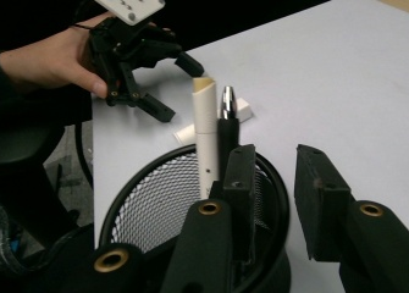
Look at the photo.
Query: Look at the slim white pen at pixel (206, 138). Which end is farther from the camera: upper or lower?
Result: Lower.
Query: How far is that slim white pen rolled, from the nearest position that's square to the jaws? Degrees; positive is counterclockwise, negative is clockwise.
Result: 1
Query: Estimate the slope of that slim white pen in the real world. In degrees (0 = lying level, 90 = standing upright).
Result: 55°.
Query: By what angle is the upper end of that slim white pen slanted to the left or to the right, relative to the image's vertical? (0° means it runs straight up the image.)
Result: Left by 3°.
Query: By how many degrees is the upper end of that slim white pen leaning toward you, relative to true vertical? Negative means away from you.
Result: -31
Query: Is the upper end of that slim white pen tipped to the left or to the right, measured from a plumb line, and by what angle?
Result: Right by 21°.
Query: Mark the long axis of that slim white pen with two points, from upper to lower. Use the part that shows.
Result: (203, 77) and (209, 198)
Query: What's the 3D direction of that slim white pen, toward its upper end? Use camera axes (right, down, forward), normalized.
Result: [-0.05, -0.97, -0.23]
